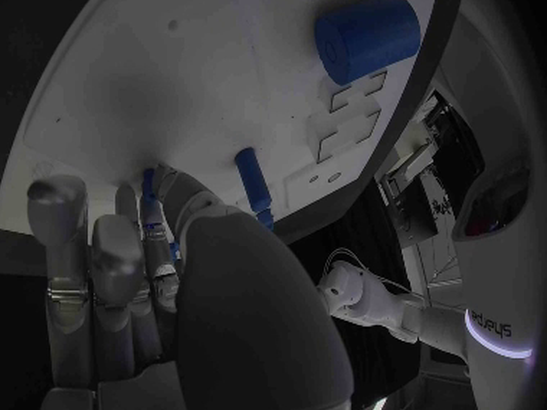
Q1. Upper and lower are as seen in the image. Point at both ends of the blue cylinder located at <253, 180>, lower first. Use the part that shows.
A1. <263, 210> and <242, 150>

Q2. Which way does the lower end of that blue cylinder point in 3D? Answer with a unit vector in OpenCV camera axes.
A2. [0.39, 0.89, -0.26]

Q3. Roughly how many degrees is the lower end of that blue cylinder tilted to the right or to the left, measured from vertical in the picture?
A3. To the right by 20°

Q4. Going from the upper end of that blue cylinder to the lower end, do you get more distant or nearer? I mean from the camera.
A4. Nearer

